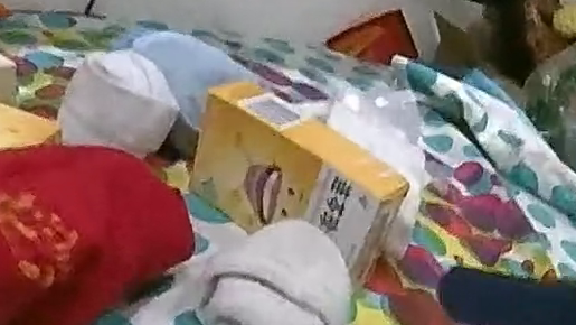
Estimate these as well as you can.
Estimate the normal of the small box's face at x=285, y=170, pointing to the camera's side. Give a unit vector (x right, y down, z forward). (-0.52, 0.21, -0.83)
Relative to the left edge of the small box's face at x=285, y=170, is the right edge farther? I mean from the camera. no
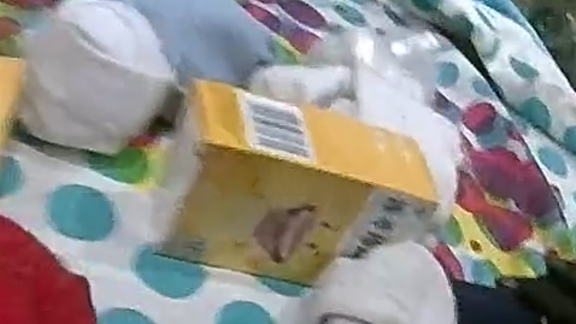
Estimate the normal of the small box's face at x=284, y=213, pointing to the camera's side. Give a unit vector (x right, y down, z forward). (0.18, 0.66, -0.73)
